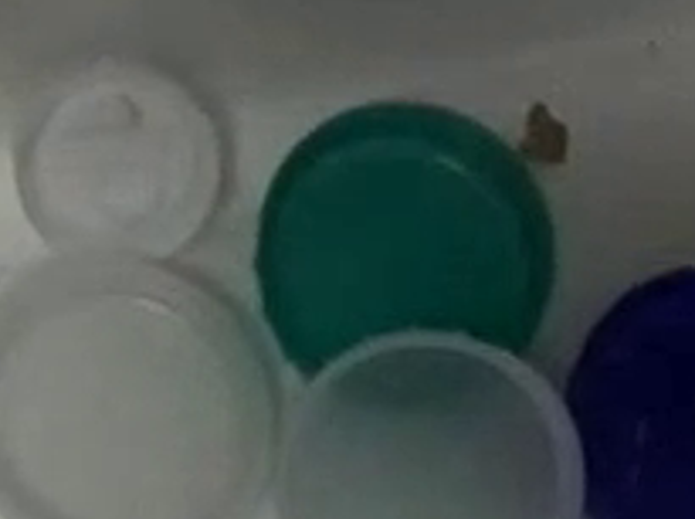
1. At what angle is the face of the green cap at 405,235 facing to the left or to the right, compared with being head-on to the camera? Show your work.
Normal (right, down, forward): x=0.20, y=-0.28, z=-0.94
Result: 13 degrees right
